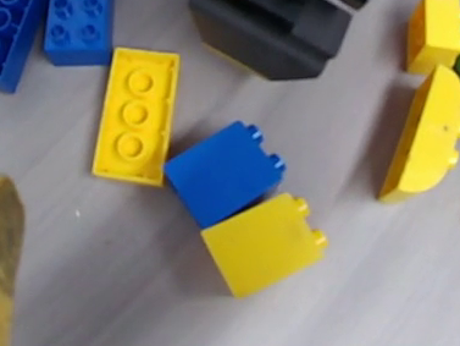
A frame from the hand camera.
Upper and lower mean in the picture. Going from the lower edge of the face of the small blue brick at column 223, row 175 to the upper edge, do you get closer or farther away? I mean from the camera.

farther away

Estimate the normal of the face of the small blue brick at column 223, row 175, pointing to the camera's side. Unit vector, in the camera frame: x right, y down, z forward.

x=0.00, y=-0.22, z=-0.98

